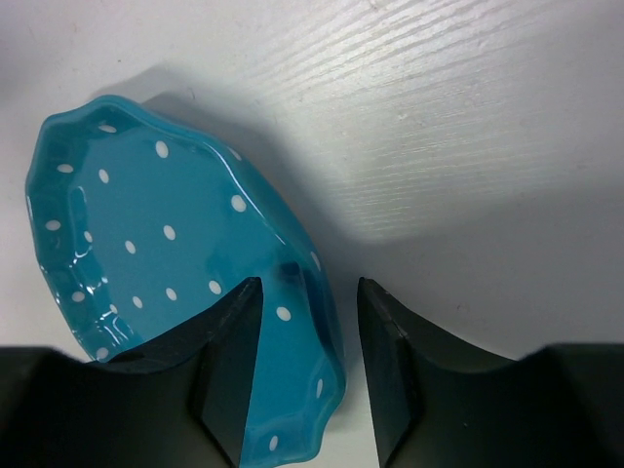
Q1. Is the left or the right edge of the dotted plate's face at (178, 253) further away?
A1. the left edge

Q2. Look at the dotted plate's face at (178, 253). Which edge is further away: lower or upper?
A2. the lower edge

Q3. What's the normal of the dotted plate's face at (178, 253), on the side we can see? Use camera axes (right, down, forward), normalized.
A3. (-0.48, 0.38, -0.79)

